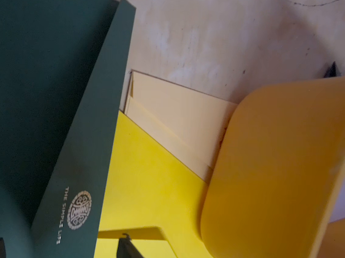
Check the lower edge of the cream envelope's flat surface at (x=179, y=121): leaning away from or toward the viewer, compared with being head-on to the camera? away from the viewer
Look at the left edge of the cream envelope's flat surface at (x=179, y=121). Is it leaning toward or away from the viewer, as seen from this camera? toward the viewer
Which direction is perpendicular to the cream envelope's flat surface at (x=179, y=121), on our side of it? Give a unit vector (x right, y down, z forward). (0.77, 0.15, -0.62)
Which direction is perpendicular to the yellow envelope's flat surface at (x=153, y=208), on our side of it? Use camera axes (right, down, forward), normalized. (0.77, 0.15, -0.63)
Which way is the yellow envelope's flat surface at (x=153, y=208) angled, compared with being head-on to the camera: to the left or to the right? to the right
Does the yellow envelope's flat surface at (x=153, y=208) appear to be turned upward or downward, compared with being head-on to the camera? downward
